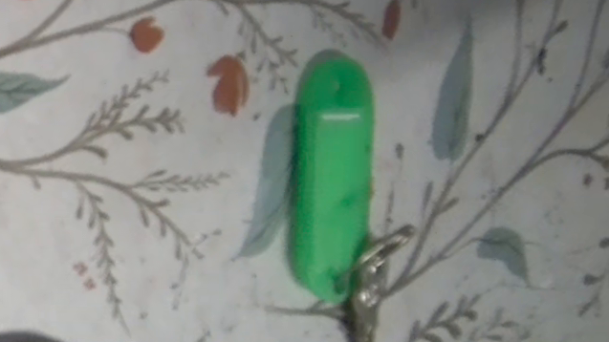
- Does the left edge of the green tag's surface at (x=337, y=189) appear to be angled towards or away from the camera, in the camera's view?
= Towards
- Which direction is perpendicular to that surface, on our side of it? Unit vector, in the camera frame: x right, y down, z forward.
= (0.86, 0.02, -0.52)
